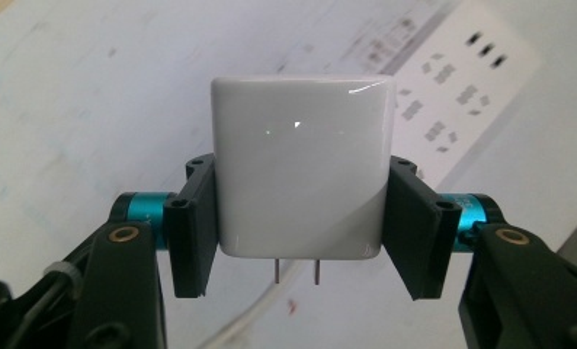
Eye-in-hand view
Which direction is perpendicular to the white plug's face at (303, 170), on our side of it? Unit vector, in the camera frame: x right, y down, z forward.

(0.04, 0.27, -0.96)

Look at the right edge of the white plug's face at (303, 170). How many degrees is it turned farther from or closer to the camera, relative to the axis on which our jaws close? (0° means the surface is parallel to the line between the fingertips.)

Closer by 1 degree.

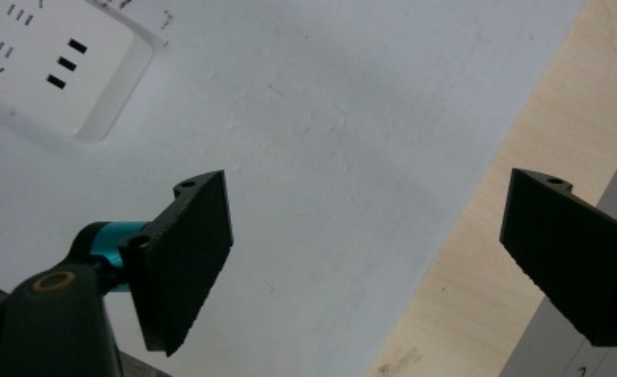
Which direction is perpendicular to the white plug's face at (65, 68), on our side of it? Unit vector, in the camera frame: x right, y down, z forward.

(-0.01, 0.03, -1.00)

